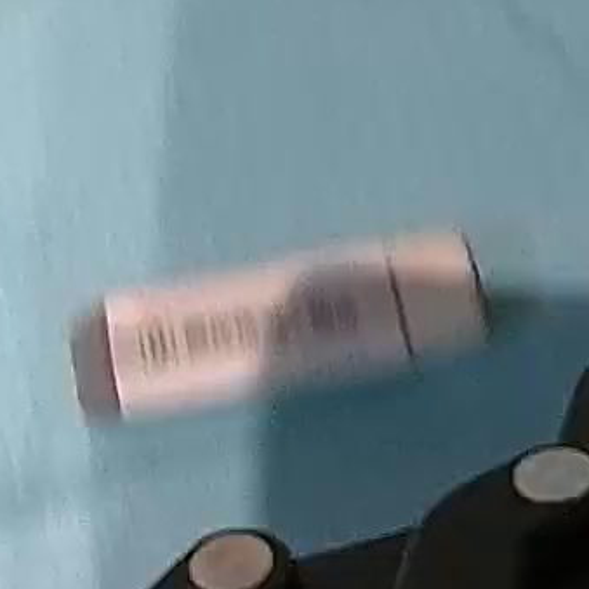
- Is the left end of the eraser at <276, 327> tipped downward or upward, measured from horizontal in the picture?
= Down.
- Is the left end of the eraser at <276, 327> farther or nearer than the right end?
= Farther.
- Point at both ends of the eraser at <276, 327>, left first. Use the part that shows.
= <73, 366> and <481, 281>
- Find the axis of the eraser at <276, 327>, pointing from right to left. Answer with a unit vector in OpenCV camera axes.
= [-0.95, 0.22, 0.20]
